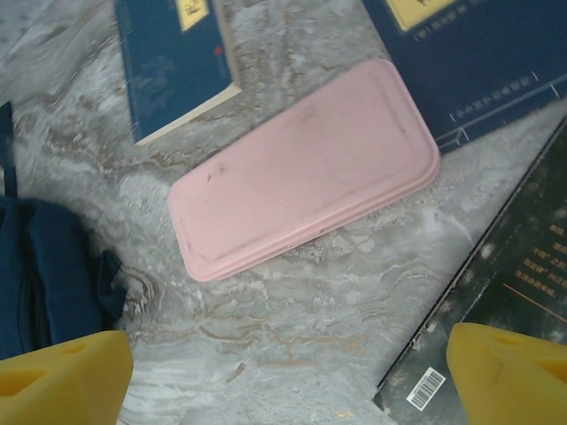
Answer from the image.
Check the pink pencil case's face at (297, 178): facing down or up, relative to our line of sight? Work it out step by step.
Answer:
Normal (right, down, forward): (-0.45, -0.10, -0.89)
Result: up
